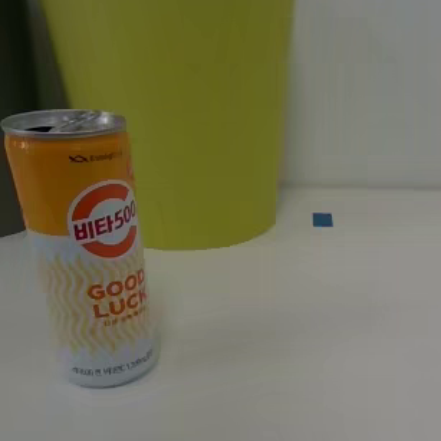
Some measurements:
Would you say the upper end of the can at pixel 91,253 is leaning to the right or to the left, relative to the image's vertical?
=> Left.
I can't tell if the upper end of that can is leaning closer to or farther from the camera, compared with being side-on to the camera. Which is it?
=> Closer.
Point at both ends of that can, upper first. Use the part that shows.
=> 67,109 and 114,385
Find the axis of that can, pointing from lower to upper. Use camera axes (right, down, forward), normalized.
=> x=-0.02, y=-0.94, z=-0.34
